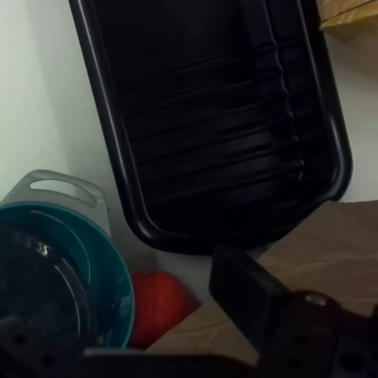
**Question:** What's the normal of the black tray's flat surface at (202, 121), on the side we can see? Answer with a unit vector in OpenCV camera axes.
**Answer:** x=0.35, y=0.02, z=-0.94

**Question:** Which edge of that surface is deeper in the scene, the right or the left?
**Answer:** the right edge

